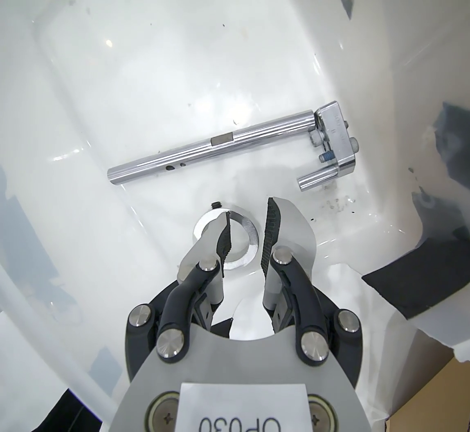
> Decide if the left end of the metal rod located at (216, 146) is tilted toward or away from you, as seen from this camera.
Away from me.
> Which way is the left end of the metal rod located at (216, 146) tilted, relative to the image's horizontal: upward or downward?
Downward.
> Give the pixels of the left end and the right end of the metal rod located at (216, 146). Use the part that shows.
(108, 178) and (315, 120)
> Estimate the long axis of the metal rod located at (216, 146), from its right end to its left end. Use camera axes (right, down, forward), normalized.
[-0.94, 0.19, 0.29]
